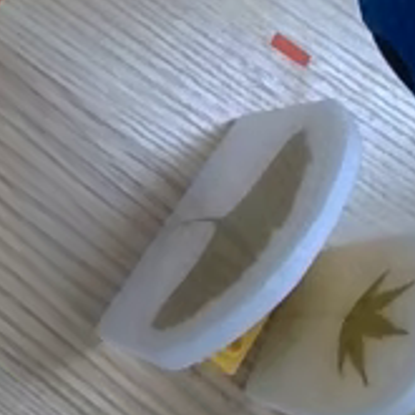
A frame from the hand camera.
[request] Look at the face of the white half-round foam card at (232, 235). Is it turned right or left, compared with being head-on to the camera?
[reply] Left
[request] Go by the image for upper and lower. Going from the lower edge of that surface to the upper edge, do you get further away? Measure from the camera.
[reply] Yes
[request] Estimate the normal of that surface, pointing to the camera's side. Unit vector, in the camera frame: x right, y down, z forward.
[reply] x=-0.73, y=-0.61, z=-0.31
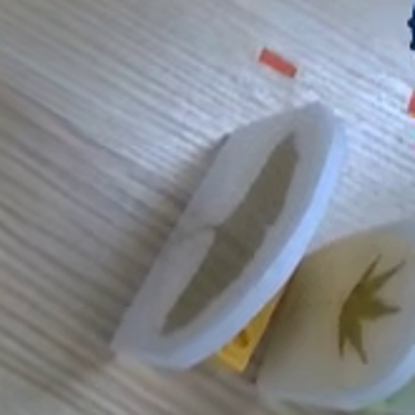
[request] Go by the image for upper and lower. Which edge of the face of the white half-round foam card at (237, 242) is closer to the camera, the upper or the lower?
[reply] The lower edge
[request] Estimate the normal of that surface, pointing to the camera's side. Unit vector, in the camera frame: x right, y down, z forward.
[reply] x=-0.78, y=-0.56, z=-0.28
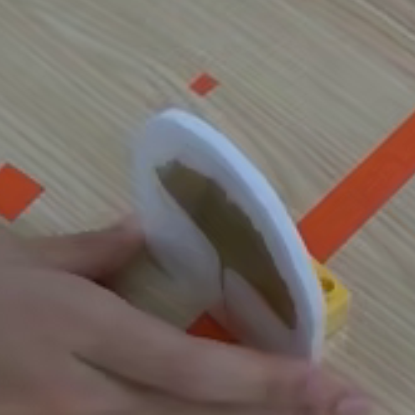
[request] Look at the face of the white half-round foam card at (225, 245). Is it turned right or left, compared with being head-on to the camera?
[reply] Left
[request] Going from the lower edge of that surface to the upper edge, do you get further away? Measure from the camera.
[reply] No
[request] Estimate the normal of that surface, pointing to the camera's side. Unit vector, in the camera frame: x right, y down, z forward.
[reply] x=-0.77, y=0.50, z=-0.39
